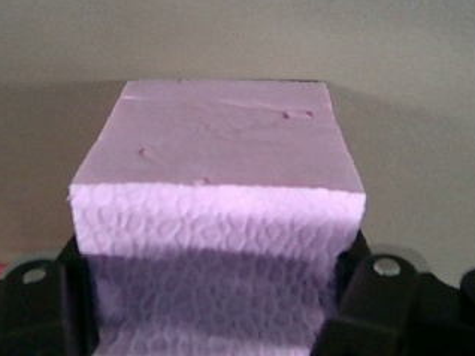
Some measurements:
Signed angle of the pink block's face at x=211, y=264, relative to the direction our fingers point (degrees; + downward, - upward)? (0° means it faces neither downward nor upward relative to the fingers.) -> 9
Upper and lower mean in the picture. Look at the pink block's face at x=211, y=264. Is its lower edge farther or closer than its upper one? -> farther
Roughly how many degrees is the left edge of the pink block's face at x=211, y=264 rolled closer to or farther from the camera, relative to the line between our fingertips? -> closer to the camera by 2 degrees
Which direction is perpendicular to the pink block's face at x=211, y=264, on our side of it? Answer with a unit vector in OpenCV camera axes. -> (0.01, 0.54, -0.84)
